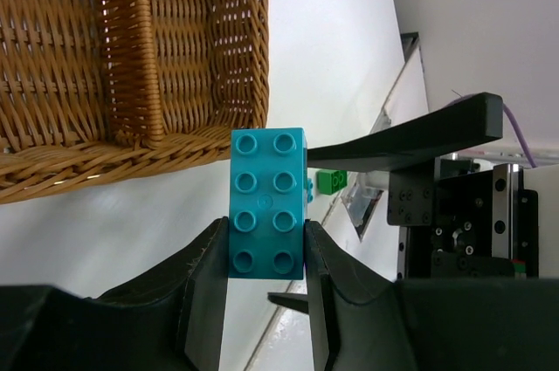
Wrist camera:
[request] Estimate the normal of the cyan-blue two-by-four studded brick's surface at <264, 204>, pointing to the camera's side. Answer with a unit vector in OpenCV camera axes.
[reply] x=-0.07, y=-0.06, z=-1.00
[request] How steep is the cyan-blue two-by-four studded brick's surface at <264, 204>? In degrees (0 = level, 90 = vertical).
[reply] 58 deg
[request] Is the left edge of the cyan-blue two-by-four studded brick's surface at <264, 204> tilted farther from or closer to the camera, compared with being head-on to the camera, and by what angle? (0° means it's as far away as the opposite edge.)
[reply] 6 deg farther from the camera
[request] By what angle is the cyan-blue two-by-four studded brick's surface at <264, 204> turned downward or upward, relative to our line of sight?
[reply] 0 deg
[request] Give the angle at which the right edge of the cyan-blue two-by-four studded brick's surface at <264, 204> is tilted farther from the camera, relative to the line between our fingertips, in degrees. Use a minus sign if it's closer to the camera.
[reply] -3
